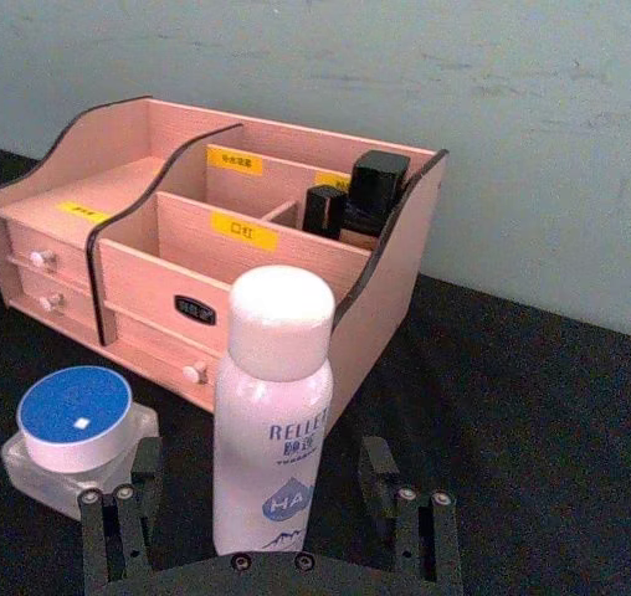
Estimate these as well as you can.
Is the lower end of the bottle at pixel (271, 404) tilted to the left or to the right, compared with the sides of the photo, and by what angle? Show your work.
Ends: lower (256, 559); upper (285, 265)
Result: To the left by 6°

